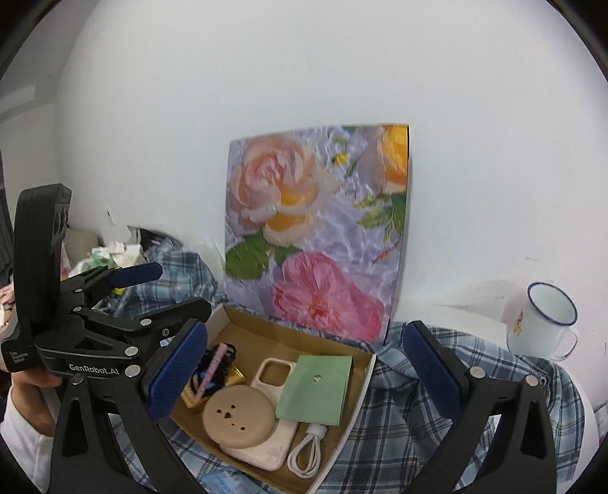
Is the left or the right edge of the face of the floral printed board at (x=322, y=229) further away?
left
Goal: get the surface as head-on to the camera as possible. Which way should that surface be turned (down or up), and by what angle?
turn it 4 degrees up
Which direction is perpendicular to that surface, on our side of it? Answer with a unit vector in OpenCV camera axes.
x=-0.47, y=0.13, z=-0.87
